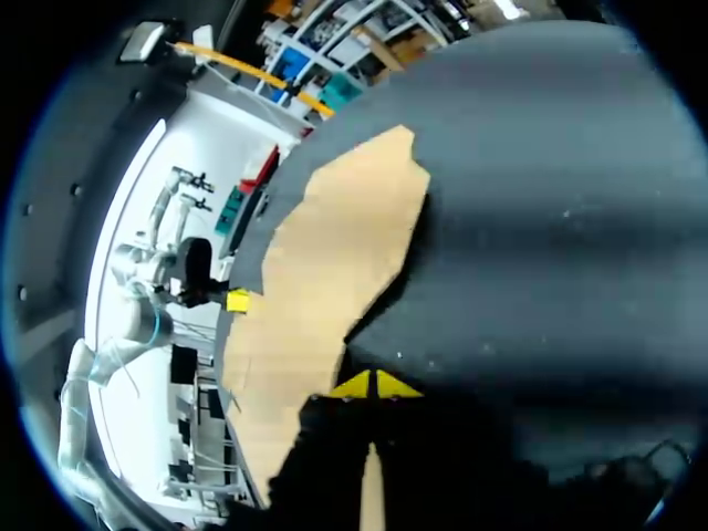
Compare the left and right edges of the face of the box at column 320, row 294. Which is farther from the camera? left
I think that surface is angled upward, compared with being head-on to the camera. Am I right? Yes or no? yes
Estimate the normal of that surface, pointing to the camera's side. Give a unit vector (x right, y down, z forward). [-0.74, -0.35, -0.57]
